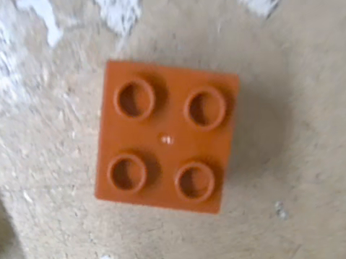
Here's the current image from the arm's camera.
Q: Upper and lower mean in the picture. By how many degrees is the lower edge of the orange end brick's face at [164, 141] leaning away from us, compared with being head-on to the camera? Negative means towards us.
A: 5
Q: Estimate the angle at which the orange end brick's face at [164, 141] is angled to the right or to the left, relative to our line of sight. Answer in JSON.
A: {"direction": "right", "degrees": 2}
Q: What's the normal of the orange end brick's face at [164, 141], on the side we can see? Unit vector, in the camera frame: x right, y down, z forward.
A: [0.05, 0.07, -1.00]
